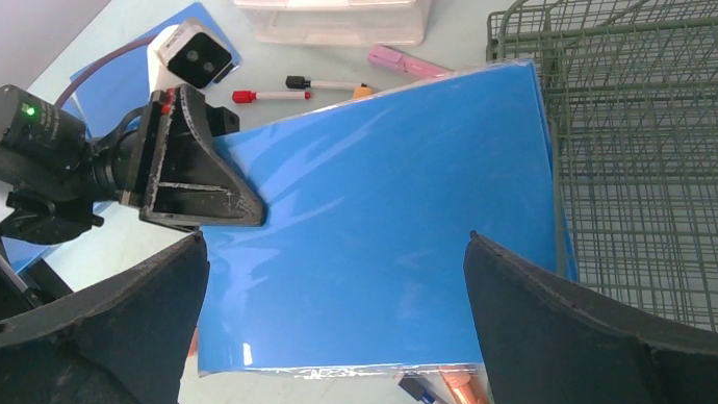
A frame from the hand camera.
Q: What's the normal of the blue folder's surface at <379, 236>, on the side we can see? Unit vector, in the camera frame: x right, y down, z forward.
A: x=-0.36, y=-0.23, z=-0.90
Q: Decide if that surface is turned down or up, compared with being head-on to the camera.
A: Up.
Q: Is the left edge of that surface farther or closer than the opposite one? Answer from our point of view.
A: Farther.
